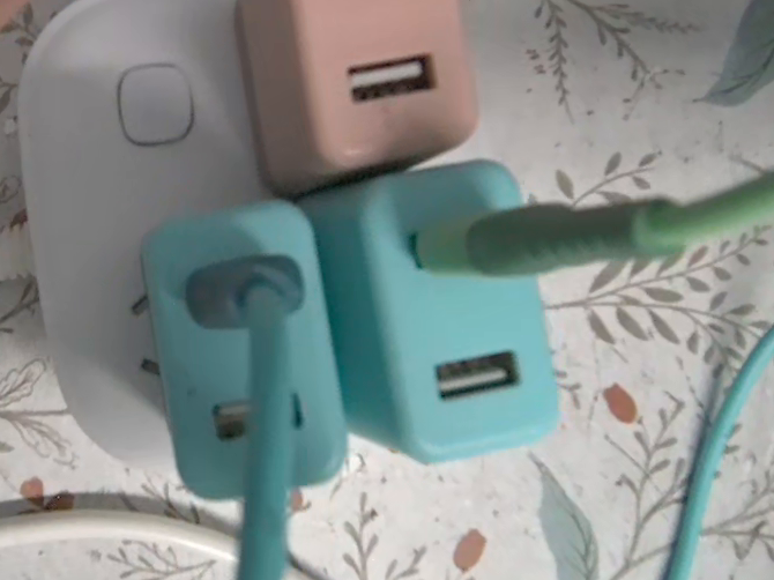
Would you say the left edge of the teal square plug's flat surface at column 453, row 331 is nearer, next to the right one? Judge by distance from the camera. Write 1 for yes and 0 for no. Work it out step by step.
Normal (right, down, forward): [0.40, 0.04, -0.92]
Result: 1

